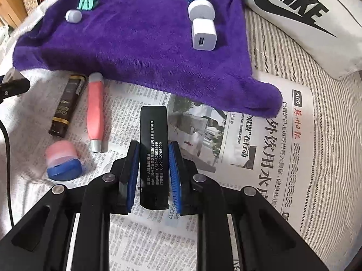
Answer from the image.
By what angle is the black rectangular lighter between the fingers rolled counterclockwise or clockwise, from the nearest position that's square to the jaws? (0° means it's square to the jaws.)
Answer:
0°
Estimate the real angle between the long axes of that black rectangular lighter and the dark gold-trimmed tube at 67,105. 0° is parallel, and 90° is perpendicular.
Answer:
9°
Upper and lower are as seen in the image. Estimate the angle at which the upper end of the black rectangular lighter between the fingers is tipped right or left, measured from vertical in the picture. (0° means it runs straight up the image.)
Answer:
0°
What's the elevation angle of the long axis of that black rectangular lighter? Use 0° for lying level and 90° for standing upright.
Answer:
3°
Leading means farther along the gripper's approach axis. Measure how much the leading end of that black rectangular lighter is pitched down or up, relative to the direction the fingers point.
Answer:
Up by 50°
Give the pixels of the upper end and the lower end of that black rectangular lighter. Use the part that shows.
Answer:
154,105 and 154,210
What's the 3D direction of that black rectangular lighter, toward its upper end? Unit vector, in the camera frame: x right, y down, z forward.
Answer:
(-0.06, -0.97, 0.23)
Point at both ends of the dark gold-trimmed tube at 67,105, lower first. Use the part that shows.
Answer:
56,137 and 80,73
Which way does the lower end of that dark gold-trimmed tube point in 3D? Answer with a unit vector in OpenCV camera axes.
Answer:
(-0.09, 0.96, -0.28)
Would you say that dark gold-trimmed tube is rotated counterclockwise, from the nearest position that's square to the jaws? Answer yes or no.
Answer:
No
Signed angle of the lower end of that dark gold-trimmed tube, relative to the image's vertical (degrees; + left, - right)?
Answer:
20
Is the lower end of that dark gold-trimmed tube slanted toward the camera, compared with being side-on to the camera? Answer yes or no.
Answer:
Yes
